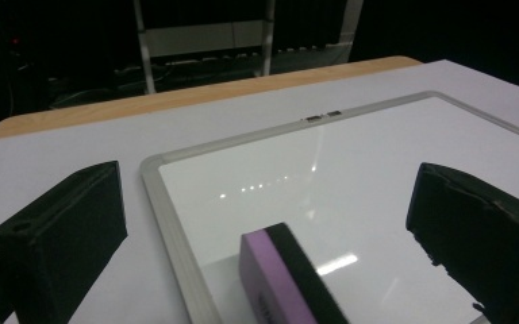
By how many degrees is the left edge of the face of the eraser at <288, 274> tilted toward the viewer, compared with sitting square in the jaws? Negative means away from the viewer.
-1

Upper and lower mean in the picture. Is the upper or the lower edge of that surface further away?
upper

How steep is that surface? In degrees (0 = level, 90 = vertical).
2 degrees

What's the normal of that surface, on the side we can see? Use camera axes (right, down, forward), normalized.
x=0.03, y=-0.80, z=-0.60

